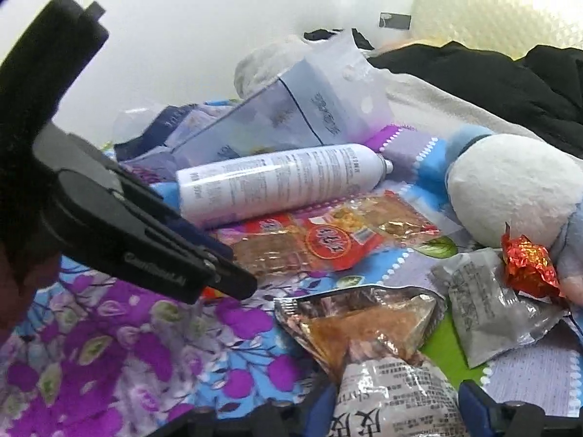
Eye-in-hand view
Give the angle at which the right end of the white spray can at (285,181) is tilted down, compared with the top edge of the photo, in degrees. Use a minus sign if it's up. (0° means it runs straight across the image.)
-11
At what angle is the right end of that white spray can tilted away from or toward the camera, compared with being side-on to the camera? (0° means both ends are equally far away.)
22 degrees away from the camera.
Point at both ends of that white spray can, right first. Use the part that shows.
(392,165) and (180,206)
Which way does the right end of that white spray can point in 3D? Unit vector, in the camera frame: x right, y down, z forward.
x=0.92, y=-0.21, z=0.34
